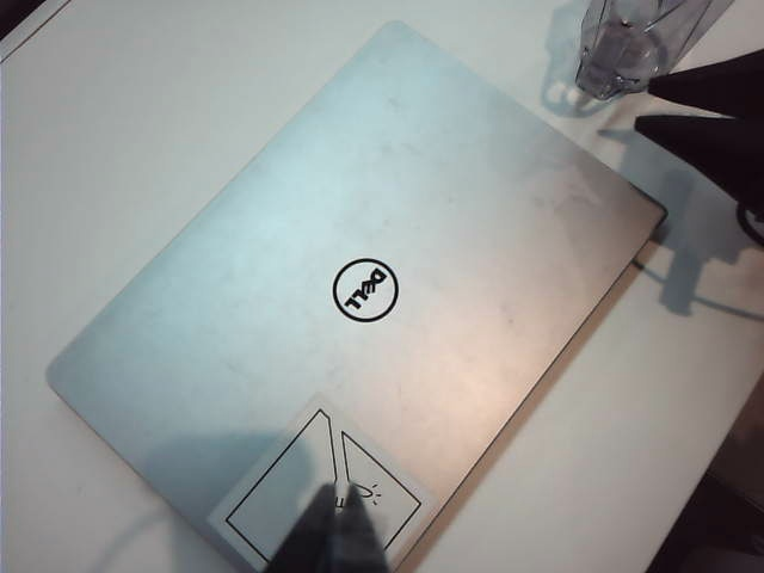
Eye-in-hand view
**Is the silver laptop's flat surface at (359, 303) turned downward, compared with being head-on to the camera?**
Nope

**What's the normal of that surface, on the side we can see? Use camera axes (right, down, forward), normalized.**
(-0.02, -0.25, -0.97)

